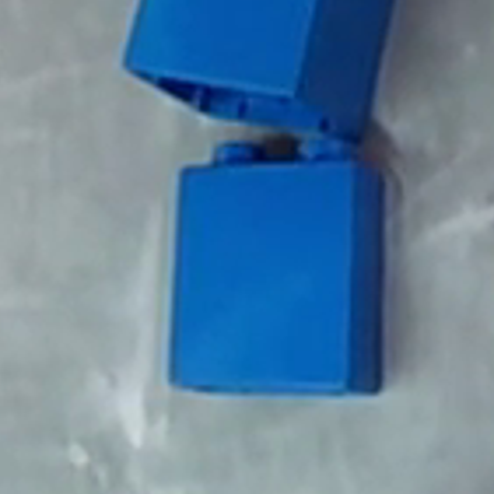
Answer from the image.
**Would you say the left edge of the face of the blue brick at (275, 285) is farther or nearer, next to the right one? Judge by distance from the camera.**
Farther.

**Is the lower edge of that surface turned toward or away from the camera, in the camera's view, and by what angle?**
Toward the camera by 8°.

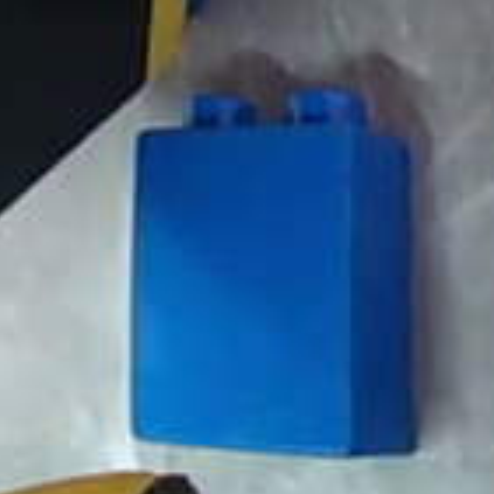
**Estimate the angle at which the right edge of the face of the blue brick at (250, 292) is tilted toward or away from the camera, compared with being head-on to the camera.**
Toward the camera by 33°.

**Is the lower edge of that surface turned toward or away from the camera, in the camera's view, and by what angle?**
Toward the camera by 4°.

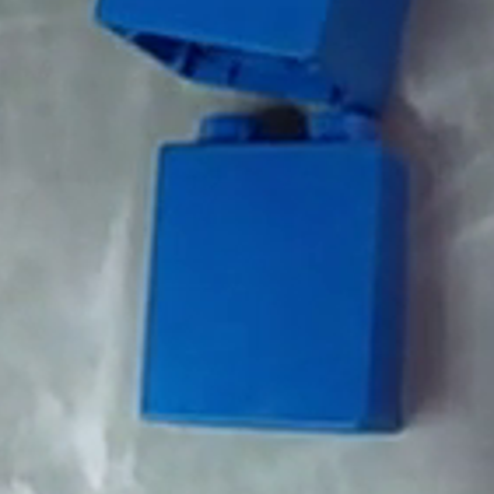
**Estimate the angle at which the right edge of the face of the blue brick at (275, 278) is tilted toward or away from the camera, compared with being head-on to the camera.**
Toward the camera by 20°.

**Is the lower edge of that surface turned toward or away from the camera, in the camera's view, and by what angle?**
Toward the camera by 7°.

